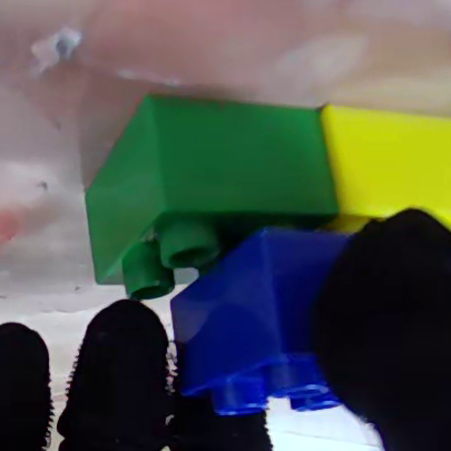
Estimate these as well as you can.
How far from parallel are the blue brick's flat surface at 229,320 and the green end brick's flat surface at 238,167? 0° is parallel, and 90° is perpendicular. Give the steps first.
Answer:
Normal (right, down, forward): x=-0.84, y=-0.15, z=-0.53
Other normal: x=0.49, y=-0.36, z=-0.79
Result: 87 degrees
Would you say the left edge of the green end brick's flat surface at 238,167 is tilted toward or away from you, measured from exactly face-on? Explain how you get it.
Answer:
Normal (right, down, forward): x=0.49, y=-0.36, z=-0.79
Result: toward
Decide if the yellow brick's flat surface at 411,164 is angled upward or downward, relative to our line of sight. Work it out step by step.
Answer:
Normal (right, down, forward): x=0.46, y=-0.38, z=-0.80
Result: up
